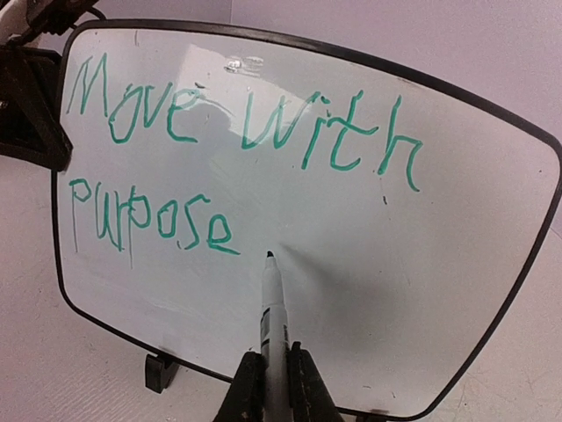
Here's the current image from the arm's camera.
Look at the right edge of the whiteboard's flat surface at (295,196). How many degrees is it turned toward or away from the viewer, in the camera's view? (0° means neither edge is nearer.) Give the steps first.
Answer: Normal (right, down, forward): (-0.16, 0.29, -0.95)
Result: toward by 7 deg
